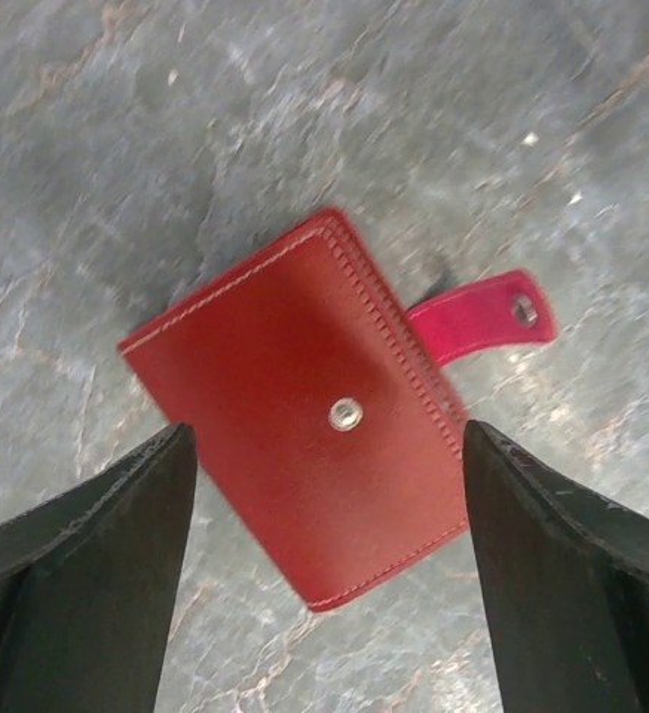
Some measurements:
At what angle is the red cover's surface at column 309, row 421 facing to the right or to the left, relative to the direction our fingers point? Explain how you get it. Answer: Normal (right, down, forward): [0.02, 0.19, -0.98]
Fingers: [0.00, -0.77, 0.64]
Result: To the right by 3 degrees
